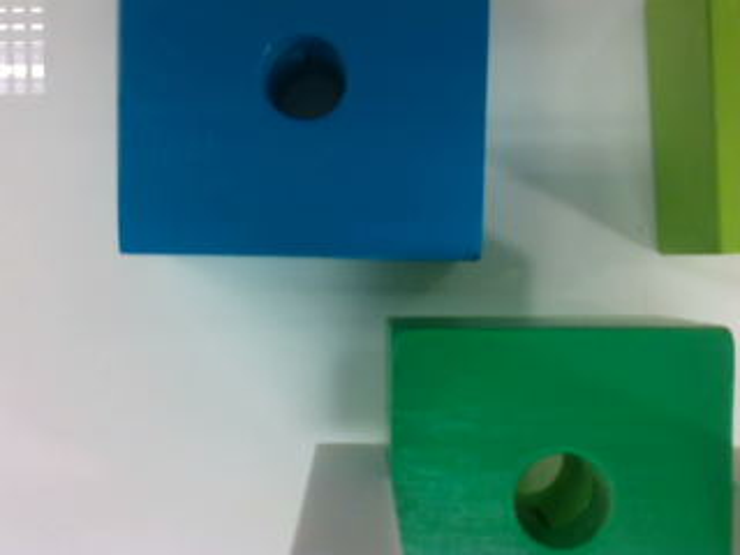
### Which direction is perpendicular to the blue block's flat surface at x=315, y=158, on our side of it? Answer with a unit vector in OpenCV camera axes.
(0.02, 0.04, -1.00)

